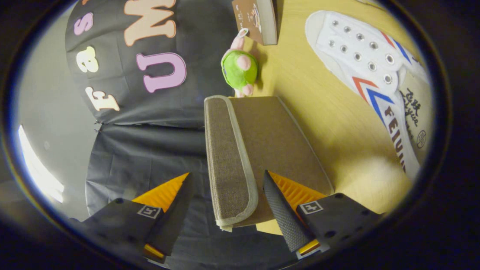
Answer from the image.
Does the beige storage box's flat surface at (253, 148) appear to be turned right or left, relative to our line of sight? right
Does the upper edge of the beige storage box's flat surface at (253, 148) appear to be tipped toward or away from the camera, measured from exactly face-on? away
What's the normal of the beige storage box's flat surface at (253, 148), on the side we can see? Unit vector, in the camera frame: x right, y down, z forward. [0.27, -0.59, -0.76]
